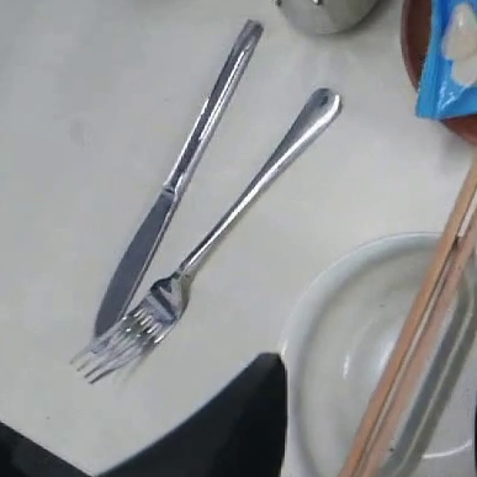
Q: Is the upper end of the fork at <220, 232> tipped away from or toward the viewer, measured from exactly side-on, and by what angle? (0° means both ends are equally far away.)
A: toward by 8 degrees
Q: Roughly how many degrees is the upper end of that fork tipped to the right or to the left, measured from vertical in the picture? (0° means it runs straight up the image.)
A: right by 39 degrees
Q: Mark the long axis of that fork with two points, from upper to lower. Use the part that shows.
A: <334, 91> and <95, 386>
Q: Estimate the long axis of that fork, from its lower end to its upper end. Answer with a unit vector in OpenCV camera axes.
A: (0.62, -0.78, -0.13)
